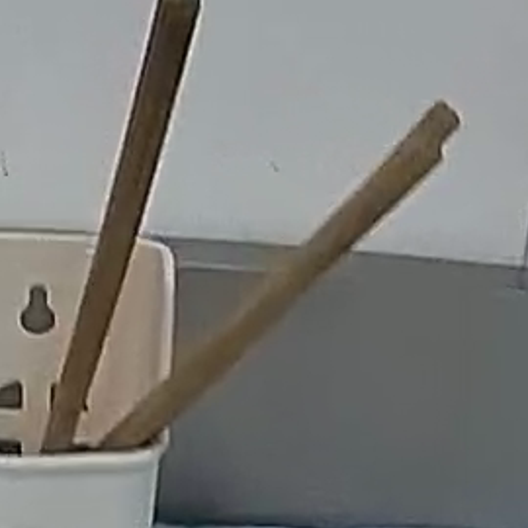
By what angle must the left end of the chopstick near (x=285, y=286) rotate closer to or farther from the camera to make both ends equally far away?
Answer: Turn it closer to the camera by 36°.
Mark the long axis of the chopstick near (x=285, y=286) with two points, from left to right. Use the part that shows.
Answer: (x=108, y=457) and (x=456, y=112)
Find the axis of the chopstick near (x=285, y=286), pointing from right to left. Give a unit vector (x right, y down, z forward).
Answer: (-0.58, 0.59, 0.56)
